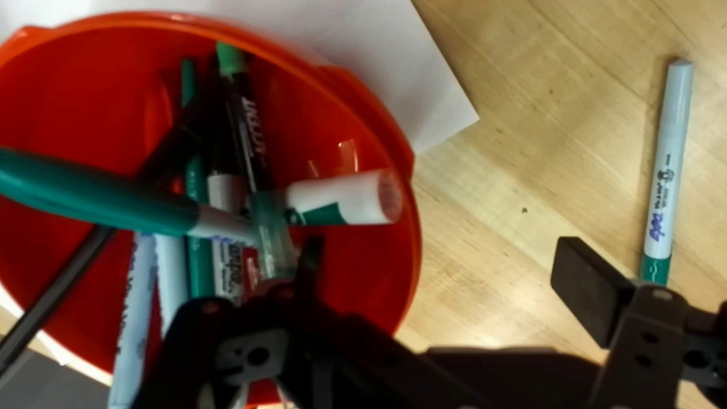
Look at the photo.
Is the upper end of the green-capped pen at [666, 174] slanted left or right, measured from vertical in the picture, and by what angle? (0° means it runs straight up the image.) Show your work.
Ends: upper [680, 59]; lower [654, 283]
Result: Right by 7°.
